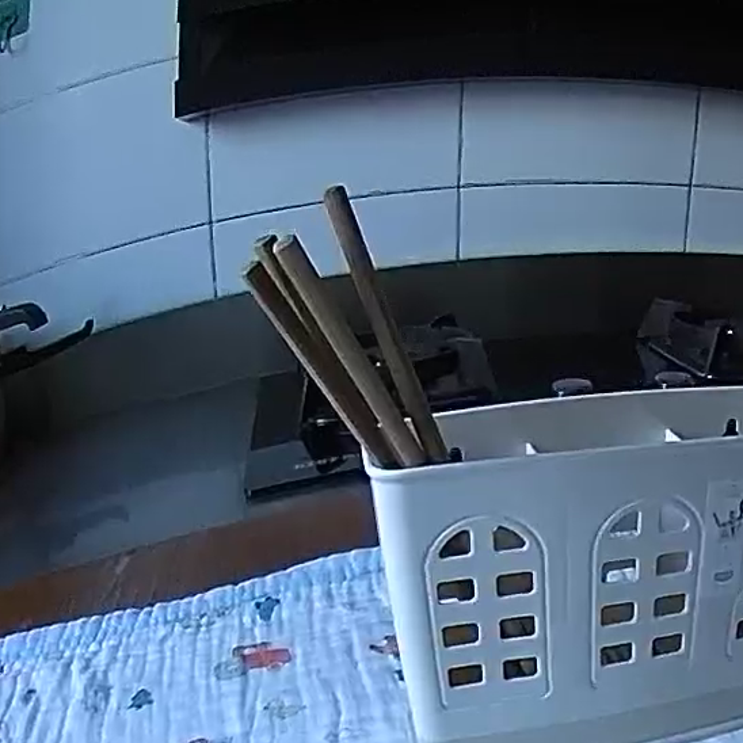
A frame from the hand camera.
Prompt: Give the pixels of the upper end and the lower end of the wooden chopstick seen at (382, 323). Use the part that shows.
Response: (330, 186) and (438, 462)

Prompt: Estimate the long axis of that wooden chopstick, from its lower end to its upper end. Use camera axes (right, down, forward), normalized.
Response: (-0.40, -0.90, -0.18)

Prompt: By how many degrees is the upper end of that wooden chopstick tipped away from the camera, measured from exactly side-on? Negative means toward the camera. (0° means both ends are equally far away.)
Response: -8

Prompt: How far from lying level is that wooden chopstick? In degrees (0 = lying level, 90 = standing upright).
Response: 73°

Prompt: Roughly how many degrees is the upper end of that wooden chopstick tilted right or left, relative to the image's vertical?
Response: left by 21°

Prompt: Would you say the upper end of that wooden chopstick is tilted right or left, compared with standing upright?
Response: left

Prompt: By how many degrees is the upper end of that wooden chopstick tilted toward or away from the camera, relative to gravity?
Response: away by 2°

